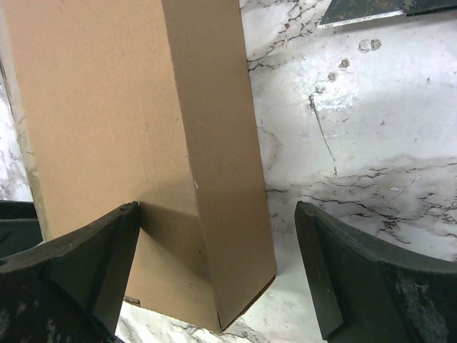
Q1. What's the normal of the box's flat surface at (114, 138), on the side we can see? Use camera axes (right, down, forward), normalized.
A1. [-0.57, 0.15, -0.81]

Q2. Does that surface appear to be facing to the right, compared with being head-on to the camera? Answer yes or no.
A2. no

